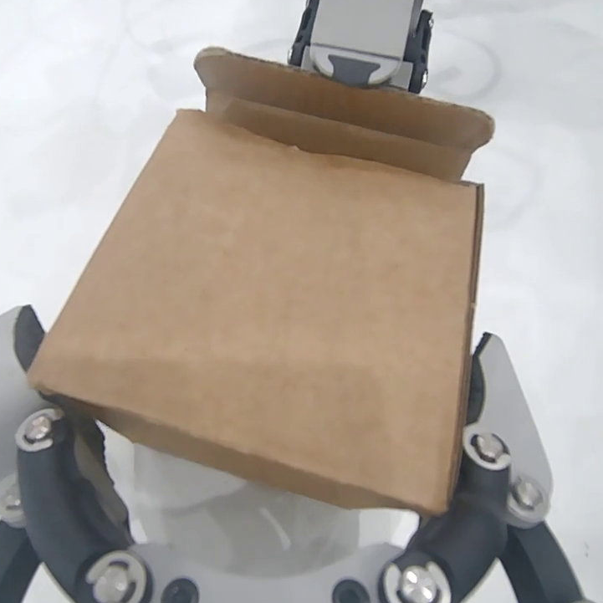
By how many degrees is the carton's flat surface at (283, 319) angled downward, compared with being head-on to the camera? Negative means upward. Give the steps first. Normal (right, down, forward): x=0.10, y=-0.48, z=-0.87
Result: -26
